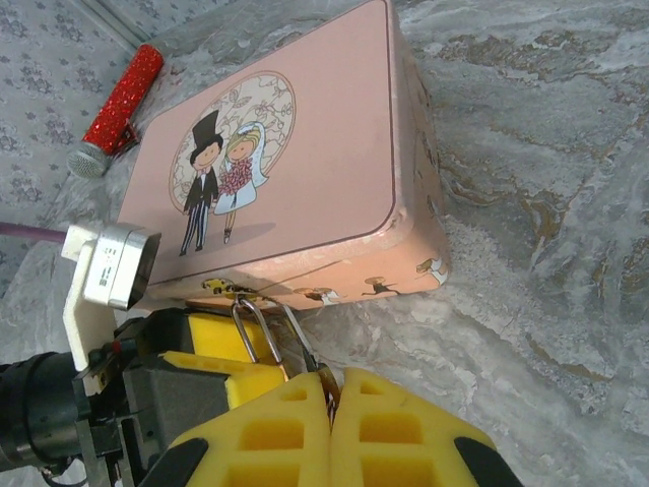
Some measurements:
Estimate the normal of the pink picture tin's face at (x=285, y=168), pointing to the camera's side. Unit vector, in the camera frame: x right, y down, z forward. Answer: x=-0.55, y=-0.37, z=-0.75
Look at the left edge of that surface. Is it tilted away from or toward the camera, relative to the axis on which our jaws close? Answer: Away from the camera
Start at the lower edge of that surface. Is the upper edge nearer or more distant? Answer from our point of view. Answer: More distant
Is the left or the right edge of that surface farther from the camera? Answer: The left edge
